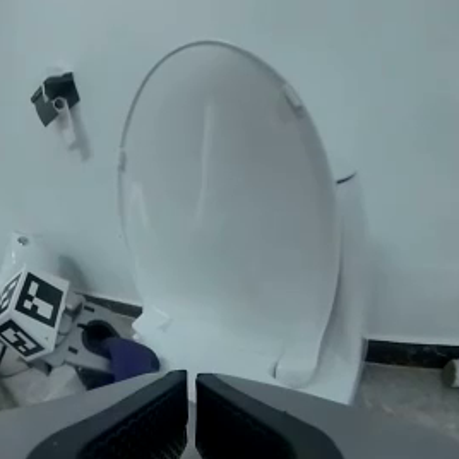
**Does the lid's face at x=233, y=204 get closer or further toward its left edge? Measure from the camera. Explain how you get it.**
Normal (right, down, forward): x=-0.50, y=0.20, z=-0.84
Result: Further.

